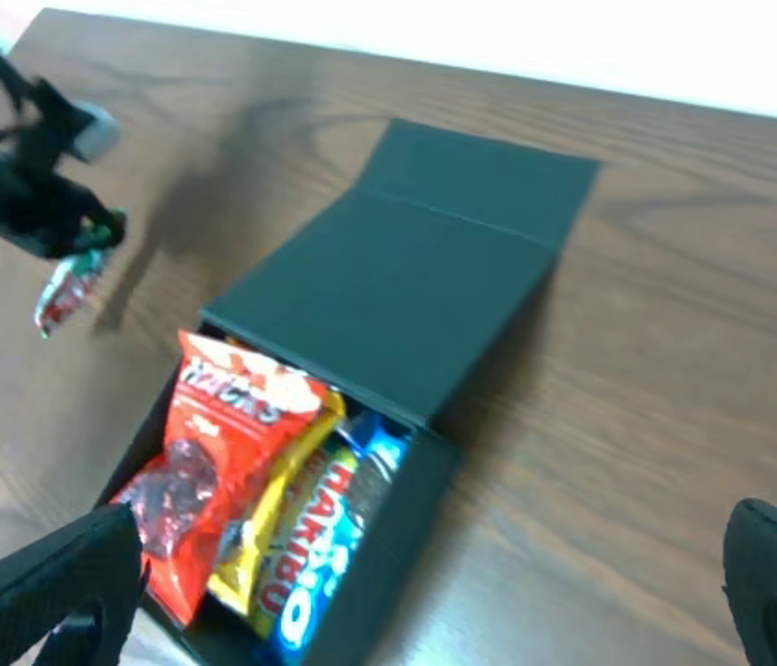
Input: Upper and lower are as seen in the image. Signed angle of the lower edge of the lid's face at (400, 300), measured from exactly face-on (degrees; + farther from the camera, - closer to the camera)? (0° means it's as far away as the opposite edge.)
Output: -48
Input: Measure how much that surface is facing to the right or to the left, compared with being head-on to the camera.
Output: to the left by 12°
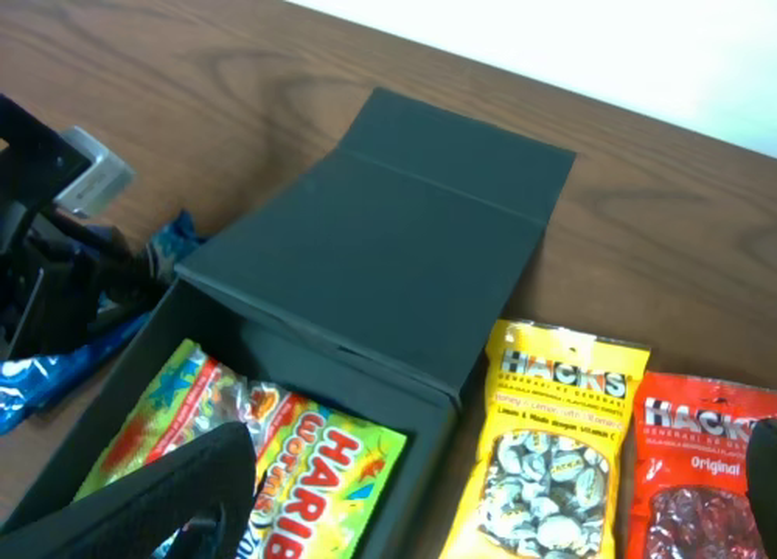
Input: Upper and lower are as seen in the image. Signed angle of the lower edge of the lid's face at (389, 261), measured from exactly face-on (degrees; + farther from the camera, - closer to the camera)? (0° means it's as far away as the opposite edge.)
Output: -47
